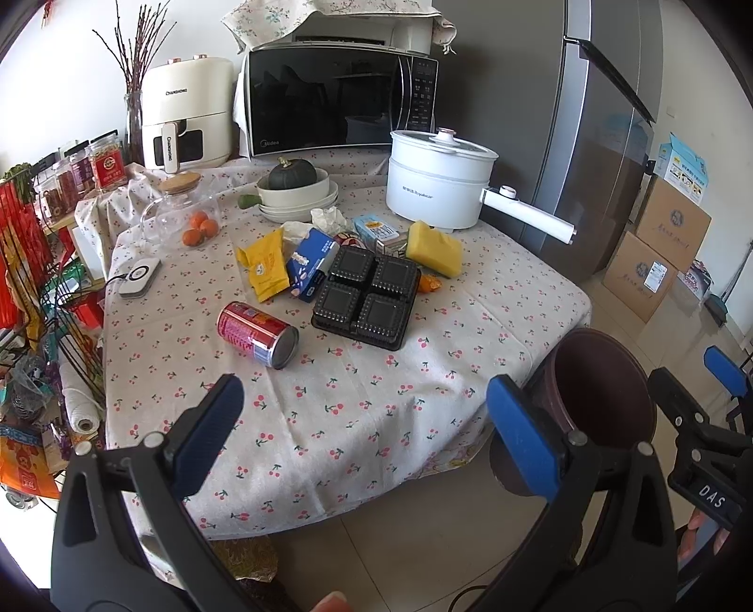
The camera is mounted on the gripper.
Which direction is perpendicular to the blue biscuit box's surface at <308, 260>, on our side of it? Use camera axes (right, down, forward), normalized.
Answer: (-0.45, -0.27, -0.85)
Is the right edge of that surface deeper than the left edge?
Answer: No.
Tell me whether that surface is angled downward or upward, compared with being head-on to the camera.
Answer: Up.
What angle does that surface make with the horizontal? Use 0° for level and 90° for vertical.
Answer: 43 degrees.
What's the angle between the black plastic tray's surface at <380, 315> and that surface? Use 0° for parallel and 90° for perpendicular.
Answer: 27 degrees.
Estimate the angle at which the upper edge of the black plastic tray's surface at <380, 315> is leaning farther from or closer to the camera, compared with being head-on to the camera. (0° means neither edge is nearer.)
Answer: 19 degrees farther.
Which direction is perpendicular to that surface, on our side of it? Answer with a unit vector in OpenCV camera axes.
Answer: (0.00, -0.35, -0.94)
